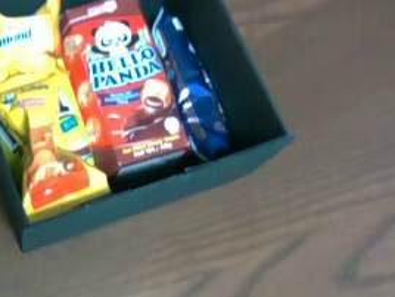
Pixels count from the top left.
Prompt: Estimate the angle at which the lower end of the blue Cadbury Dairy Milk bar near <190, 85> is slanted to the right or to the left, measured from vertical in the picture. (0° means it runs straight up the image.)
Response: 22 degrees to the right

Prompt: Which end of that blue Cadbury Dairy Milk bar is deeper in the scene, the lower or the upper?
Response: the upper end

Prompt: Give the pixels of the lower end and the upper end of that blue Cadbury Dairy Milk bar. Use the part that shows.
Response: <219, 156> and <160, 10>

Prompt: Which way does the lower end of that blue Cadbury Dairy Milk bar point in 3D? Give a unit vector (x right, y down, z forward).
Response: [0.36, 0.89, -0.27]

